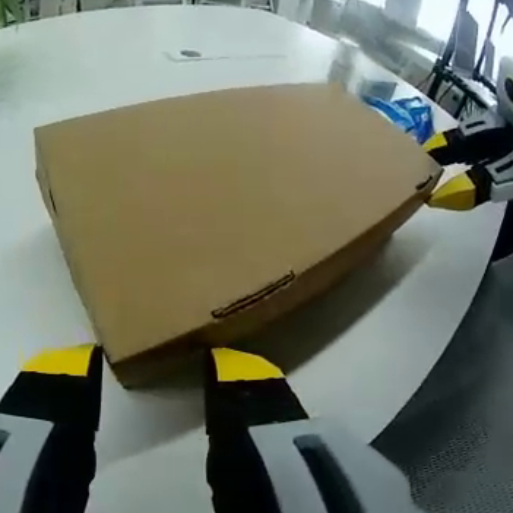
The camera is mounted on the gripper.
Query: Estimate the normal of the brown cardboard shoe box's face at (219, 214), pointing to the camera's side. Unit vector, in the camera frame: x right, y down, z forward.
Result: x=0.27, y=-0.55, z=-0.79
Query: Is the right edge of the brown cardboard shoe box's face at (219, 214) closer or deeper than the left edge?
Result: Deeper.
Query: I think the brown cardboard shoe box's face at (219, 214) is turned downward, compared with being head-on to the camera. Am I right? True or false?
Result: False.
